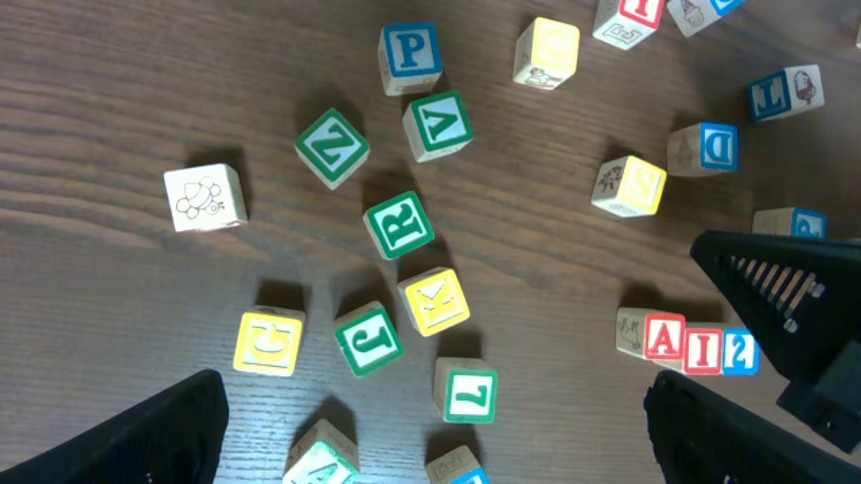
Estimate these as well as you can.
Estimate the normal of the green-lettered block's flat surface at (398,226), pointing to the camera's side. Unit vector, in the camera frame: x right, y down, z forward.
x=0.20, y=-0.02, z=-0.98
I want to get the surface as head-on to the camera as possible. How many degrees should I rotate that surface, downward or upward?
turn it 3° down
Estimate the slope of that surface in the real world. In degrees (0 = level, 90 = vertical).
1°
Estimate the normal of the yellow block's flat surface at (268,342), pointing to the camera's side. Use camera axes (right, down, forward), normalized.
x=0.23, y=-0.01, z=-0.97
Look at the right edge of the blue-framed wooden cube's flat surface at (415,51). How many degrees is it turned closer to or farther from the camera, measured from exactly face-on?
11° farther
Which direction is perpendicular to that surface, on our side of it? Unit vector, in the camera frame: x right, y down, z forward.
x=0.21, y=0.00, z=-0.98
